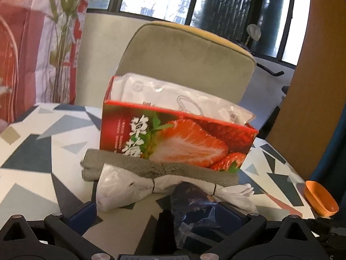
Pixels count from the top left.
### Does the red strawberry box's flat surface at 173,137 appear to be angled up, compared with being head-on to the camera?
No

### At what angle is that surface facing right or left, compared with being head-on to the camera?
Right by 15°

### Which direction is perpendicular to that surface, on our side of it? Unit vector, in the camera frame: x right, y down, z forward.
(0.22, 0.44, -0.87)

